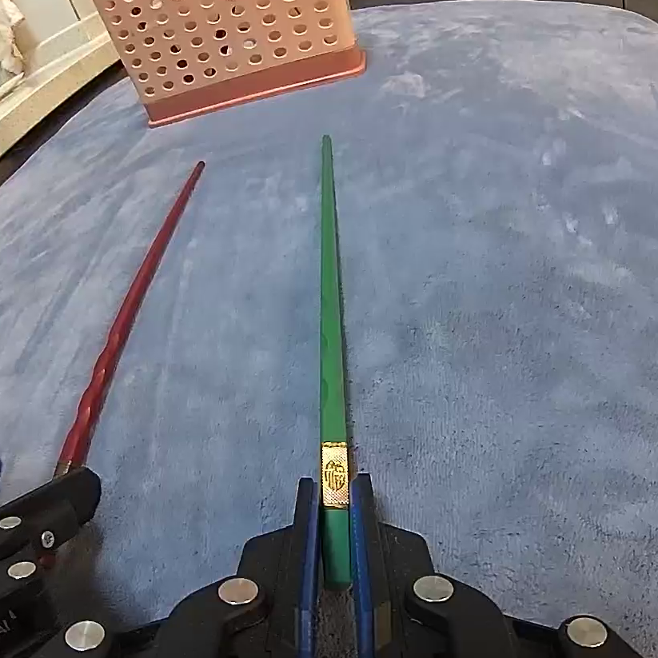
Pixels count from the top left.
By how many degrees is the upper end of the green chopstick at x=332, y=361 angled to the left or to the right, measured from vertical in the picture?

to the left by 1 deg

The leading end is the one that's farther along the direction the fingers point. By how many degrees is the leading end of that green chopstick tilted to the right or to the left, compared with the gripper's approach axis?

to the left by 2 deg

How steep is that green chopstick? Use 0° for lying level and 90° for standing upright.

2 deg

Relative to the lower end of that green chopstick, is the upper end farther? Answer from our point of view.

yes

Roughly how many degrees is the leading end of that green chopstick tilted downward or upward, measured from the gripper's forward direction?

upward by 36 deg

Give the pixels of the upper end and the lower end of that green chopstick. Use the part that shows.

x=327, y=135 and x=337, y=588

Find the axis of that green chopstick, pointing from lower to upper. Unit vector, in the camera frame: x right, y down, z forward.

[-0.01, -0.72, 0.70]

